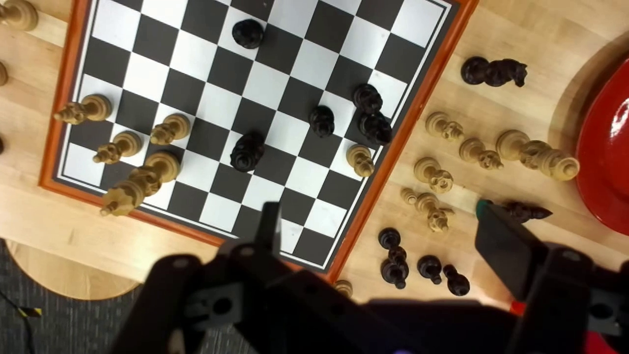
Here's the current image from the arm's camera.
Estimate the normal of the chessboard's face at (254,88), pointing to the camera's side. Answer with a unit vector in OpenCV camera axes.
(0.01, 0.32, -0.95)
